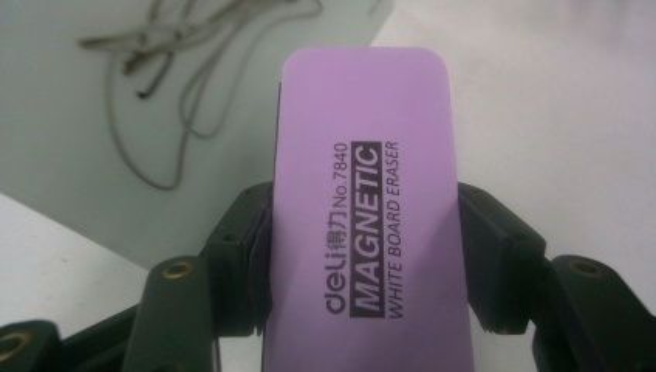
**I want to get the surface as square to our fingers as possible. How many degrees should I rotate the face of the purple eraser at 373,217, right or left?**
0 degrees

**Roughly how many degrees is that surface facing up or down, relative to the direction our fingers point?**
31 degrees up

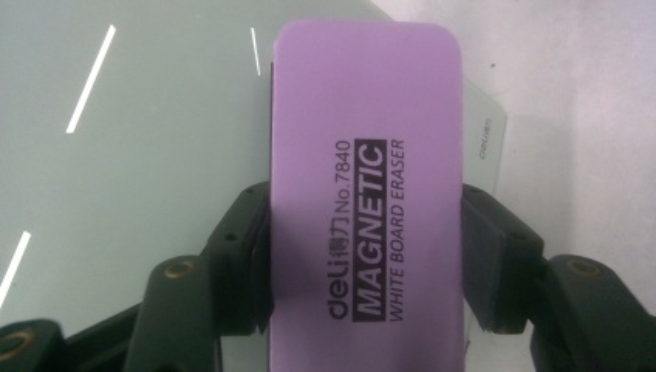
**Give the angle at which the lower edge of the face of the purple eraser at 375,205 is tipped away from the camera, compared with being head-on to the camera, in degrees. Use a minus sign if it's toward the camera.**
-2

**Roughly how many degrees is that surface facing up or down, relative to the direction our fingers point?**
23 degrees up

